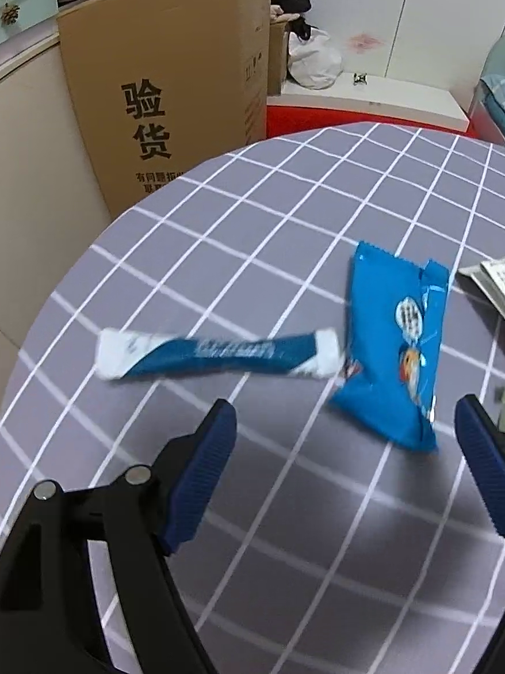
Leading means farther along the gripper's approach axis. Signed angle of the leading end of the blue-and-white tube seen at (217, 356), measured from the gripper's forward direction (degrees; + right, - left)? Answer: 75
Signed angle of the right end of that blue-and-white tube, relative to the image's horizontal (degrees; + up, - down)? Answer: -1
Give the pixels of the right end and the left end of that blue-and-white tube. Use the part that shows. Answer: (341, 355) and (95, 352)
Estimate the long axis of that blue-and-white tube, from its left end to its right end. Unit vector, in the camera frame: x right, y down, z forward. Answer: (1.00, 0.01, 0.03)
